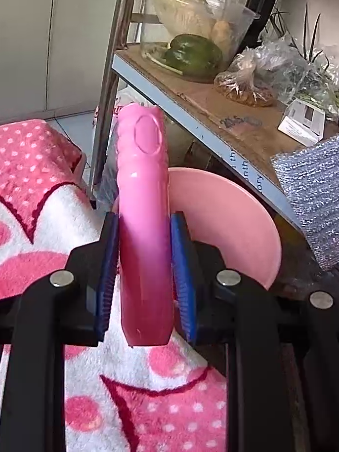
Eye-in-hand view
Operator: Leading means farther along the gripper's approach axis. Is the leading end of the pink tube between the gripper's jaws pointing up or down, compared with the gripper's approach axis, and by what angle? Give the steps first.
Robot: Ends: upper (139, 103); lower (150, 345)
Axis, lower to upper (right, down, forward): [-0.07, -0.98, 0.20]
Fingers: [-0.08, -0.51, 0.86]
Result: 48° up.
